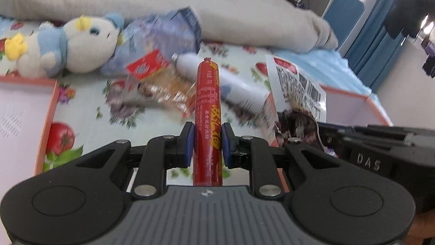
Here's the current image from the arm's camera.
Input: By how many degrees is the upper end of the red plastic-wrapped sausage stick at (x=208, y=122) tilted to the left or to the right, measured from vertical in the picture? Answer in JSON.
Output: {"direction": "right", "degrees": 1}
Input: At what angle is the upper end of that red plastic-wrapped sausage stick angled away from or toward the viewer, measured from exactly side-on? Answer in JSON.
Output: {"direction": "away", "degrees": 40}
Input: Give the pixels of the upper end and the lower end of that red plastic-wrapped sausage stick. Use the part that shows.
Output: (x=209, y=58) and (x=207, y=186)
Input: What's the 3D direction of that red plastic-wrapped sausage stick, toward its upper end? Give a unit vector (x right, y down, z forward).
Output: x=-0.01, y=-0.81, z=0.59
